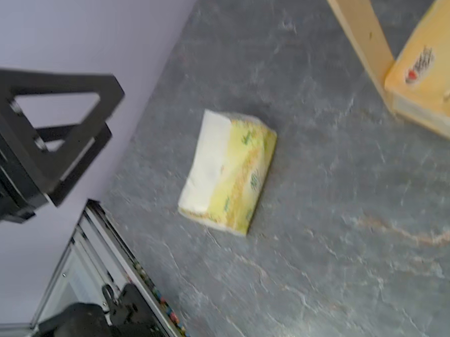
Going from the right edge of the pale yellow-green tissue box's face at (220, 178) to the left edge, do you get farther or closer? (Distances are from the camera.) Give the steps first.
Normal (right, down, forward): [-0.50, -0.22, -0.84]
Result: Farther.
